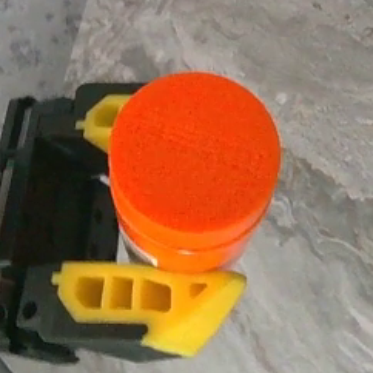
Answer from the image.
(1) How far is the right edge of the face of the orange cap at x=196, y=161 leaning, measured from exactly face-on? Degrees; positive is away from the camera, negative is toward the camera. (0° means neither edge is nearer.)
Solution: 2
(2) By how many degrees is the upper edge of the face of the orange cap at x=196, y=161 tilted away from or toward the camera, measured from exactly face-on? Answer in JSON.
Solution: {"direction": "away", "degrees": 19}
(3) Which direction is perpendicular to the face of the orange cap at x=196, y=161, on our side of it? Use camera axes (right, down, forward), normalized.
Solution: (0.01, -0.29, -0.96)
